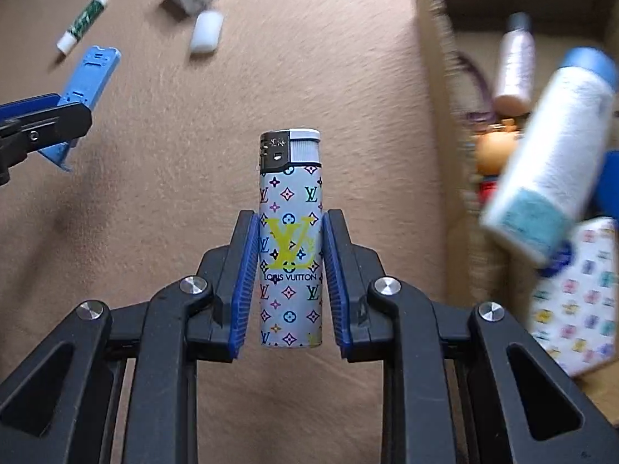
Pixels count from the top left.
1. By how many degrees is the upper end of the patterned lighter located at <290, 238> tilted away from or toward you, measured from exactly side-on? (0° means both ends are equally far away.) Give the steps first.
Ends: upper <290, 128>; lower <289, 347>
Axis, lower to upper (right, down, forward): [-0.01, -1.00, 0.07]
Result: Away from me by 3 deg.
